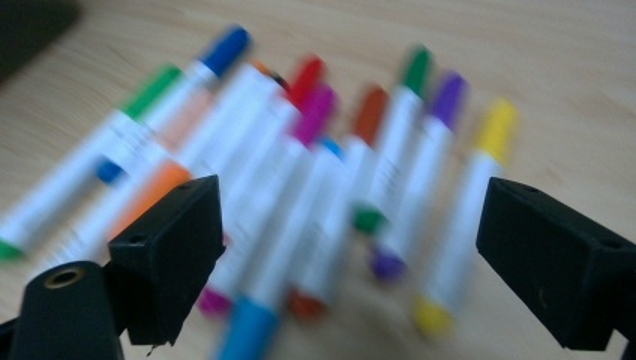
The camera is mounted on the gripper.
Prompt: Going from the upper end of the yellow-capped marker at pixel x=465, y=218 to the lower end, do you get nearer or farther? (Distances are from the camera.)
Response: nearer

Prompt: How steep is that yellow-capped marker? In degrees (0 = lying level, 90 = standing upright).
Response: 2°

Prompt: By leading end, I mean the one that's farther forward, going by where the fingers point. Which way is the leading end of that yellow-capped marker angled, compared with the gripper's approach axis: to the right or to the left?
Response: to the right

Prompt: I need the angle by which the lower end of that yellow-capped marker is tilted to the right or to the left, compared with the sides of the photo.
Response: 19° to the left

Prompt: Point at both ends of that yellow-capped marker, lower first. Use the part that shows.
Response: x=424, y=334 and x=505, y=100

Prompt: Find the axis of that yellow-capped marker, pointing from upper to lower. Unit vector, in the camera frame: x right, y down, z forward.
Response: [-0.49, 0.73, -0.48]

